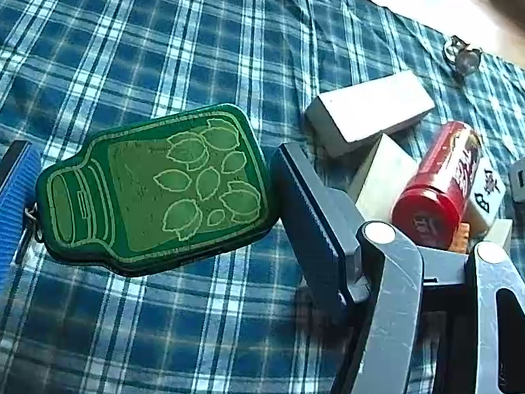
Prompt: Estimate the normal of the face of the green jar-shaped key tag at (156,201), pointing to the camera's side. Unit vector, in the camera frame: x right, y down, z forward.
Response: (0.27, -0.25, -0.93)

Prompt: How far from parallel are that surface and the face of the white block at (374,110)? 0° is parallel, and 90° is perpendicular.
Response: 13 degrees

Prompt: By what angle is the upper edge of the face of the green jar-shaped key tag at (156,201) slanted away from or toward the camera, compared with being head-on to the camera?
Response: away from the camera by 14 degrees

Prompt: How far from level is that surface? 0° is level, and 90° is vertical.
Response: 12 degrees

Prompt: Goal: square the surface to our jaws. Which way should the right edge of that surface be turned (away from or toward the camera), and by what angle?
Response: turn it toward the camera by 1 degree

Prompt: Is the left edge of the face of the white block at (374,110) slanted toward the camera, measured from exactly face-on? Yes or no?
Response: yes

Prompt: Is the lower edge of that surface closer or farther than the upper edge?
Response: closer

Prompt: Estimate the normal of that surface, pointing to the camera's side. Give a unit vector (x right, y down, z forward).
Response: (0.43, -0.37, -0.82)

